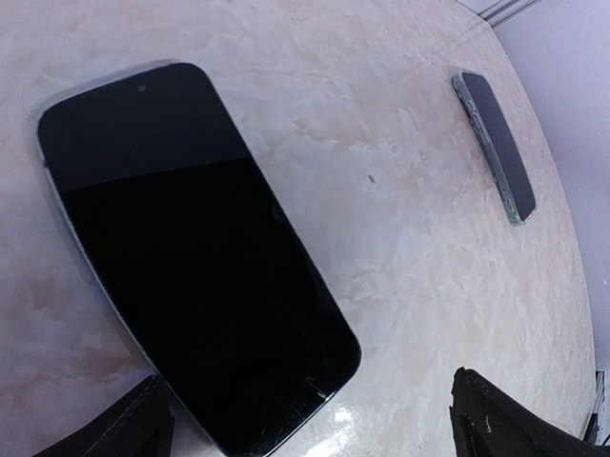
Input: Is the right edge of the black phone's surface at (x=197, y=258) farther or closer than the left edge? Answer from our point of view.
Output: Farther.
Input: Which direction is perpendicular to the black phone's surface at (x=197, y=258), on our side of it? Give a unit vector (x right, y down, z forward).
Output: [0.53, -0.21, -0.82]
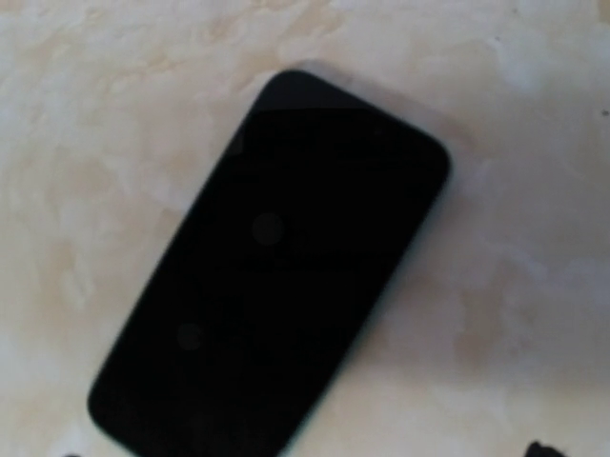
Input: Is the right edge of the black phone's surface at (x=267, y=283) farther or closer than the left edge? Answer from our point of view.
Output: Closer.
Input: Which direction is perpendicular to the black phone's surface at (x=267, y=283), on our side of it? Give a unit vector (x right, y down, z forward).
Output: [-0.15, -0.13, -0.98]
